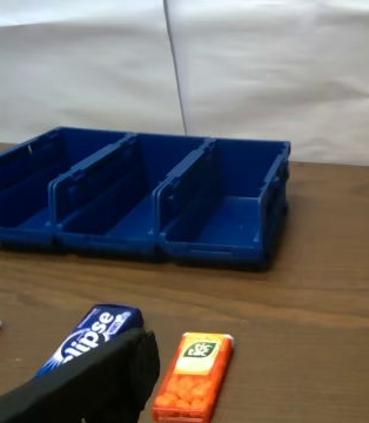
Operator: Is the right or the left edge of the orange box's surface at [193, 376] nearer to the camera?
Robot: the right edge
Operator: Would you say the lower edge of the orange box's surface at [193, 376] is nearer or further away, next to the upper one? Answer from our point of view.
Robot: nearer
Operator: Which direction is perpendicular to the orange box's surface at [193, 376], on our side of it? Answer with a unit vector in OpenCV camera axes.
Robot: [-0.13, -0.86, -0.50]
